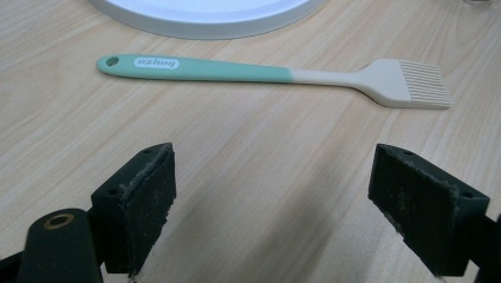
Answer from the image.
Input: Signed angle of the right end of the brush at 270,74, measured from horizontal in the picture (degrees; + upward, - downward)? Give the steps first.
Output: Ends: right 456,87; left 97,63
Result: -4
